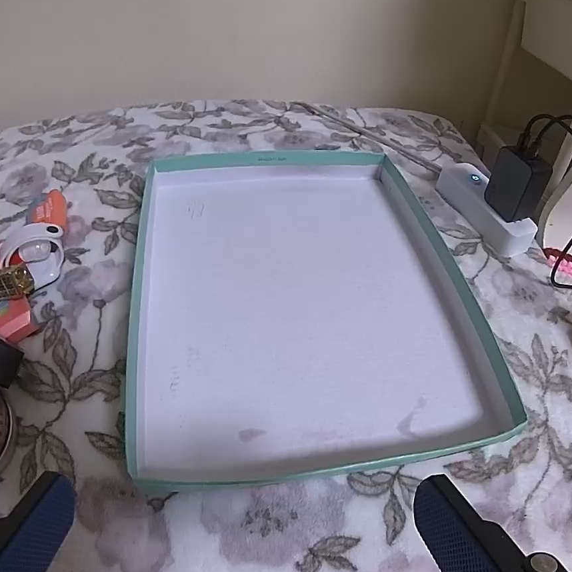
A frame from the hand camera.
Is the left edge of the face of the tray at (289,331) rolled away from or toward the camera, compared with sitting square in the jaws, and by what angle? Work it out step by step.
Normal (right, down, forward): x=0.08, y=-0.68, z=-0.73
Line between the fingertips: x=0.99, y=0.01, z=0.11
Result: 1 deg away.

